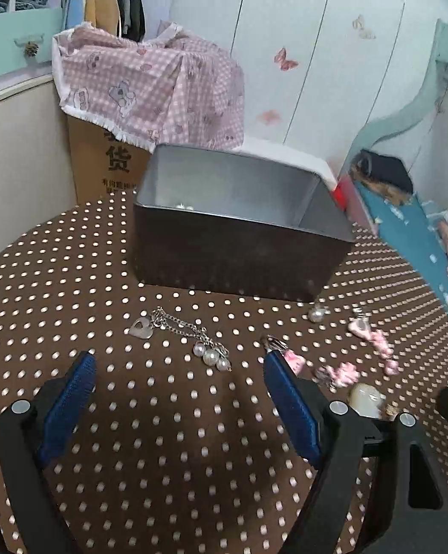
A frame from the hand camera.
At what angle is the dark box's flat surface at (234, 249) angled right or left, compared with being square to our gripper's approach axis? Left by 6°
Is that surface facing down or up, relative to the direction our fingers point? Down
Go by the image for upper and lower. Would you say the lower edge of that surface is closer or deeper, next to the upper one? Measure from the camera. Deeper
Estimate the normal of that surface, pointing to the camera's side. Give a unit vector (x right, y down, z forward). x=0.02, y=0.77, z=-0.63
